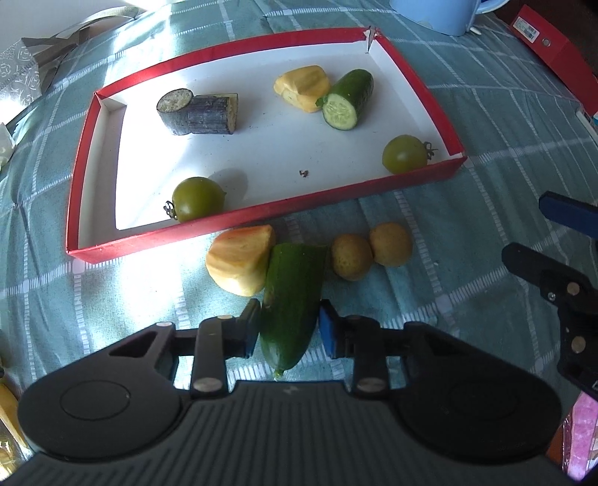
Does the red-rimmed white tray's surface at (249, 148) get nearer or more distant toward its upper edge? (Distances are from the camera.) More distant.
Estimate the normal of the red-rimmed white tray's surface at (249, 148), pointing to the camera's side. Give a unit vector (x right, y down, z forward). x=0.04, y=-0.30, z=-0.95
